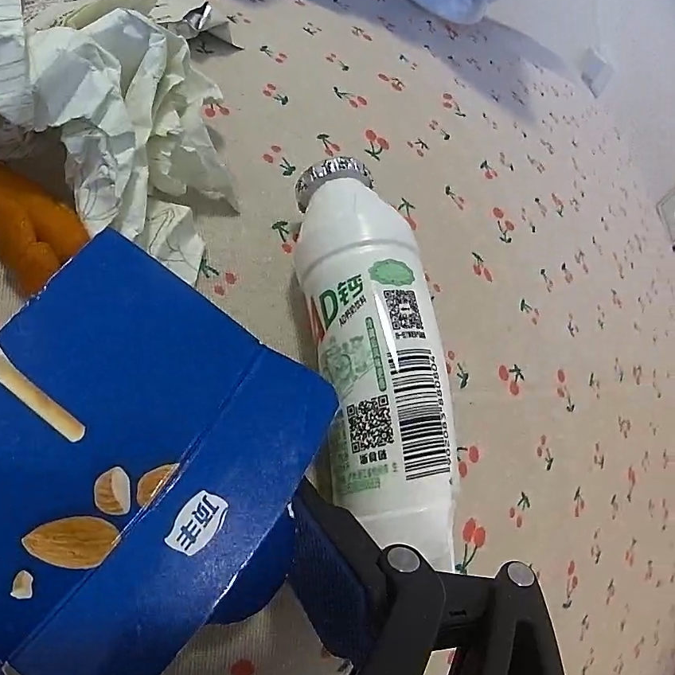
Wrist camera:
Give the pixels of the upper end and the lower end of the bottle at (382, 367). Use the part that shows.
(319, 163) and (406, 579)

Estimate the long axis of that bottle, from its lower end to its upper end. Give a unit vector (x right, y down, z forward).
(-0.22, -0.92, 0.32)

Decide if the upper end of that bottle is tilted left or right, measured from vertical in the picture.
Left

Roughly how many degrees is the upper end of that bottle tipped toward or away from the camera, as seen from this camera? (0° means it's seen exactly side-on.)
Away from the camera by 17 degrees

